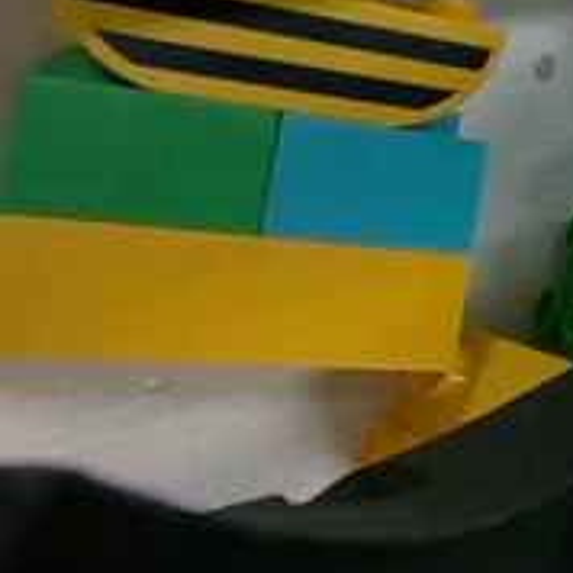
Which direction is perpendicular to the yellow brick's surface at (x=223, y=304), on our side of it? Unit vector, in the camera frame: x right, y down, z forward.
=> (0.22, 0.08, -0.97)
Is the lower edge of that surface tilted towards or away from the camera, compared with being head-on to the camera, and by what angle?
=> 5° away from the camera
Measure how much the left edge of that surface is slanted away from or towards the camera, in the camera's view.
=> 11° towards the camera
